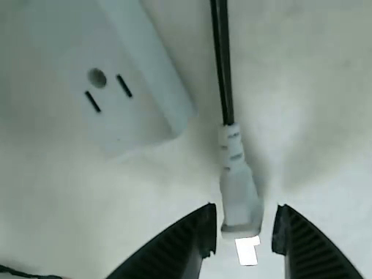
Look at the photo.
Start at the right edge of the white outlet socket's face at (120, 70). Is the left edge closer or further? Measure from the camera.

Further.

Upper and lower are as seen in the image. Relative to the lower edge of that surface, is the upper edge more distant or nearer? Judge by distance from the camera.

Nearer.

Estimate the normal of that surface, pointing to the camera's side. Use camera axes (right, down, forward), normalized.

(-0.28, 0.43, -0.86)

